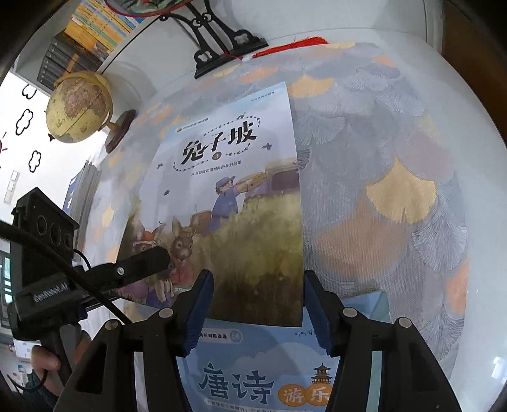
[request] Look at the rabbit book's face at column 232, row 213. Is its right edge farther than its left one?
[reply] no
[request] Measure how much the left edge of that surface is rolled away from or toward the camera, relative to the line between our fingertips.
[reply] 21° away from the camera
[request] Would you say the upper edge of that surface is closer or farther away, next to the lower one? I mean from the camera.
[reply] farther away
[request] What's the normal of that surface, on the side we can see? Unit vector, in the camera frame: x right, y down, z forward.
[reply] x=-0.36, y=-0.42, z=-0.83
